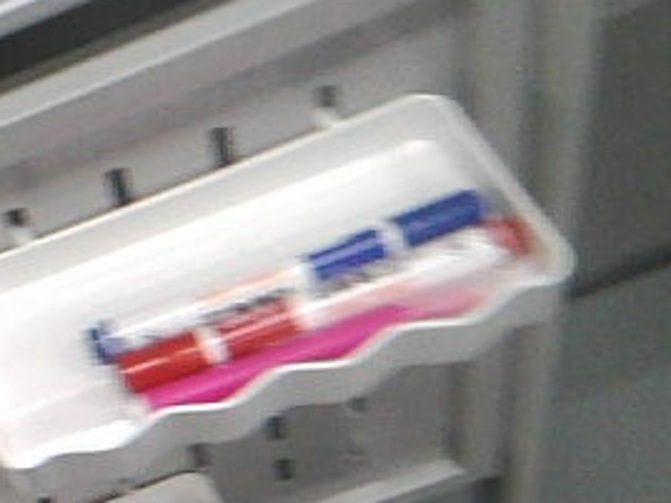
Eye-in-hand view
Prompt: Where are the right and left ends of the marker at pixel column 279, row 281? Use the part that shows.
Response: column 485, row 204 and column 93, row 352

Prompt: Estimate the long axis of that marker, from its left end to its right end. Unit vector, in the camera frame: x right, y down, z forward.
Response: [0.91, -0.37, 0.21]

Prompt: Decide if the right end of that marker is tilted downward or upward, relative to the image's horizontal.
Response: up

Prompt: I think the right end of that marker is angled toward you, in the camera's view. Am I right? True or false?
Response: false

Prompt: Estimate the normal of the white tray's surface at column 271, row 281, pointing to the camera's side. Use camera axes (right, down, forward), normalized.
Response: [-0.01, -0.53, -0.85]

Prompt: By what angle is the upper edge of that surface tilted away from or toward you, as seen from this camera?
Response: 31 degrees away

